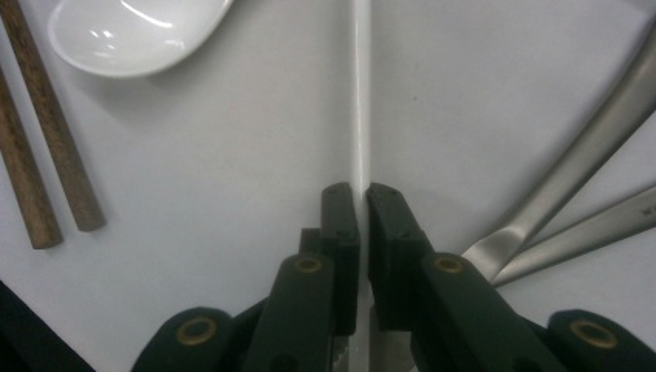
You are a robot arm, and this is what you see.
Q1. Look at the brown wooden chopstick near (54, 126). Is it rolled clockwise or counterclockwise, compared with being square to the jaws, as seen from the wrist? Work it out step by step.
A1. Ends: upper (6, 0); lower (92, 229)
Axis, lower to upper (right, down, forward): [-0.45, -0.88, 0.17]
Fingers: [-0.01, -0.31, 0.95]
Result: counterclockwise

